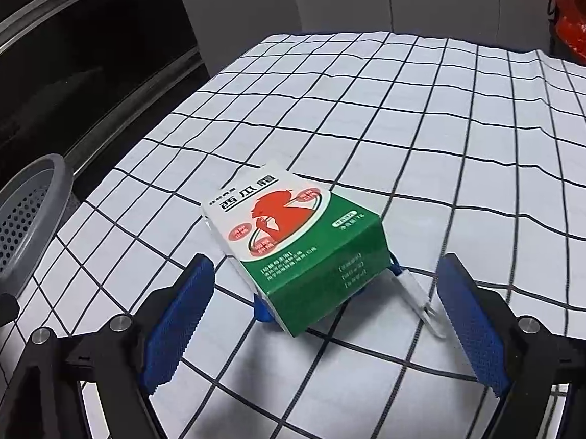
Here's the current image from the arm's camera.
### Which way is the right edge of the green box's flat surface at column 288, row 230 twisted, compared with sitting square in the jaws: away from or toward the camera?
Toward

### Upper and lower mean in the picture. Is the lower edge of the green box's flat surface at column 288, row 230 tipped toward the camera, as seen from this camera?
Yep

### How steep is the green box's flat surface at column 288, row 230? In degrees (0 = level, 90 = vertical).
17°

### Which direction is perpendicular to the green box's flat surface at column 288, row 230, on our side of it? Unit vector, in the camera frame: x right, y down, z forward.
[-0.32, -0.78, -0.53]

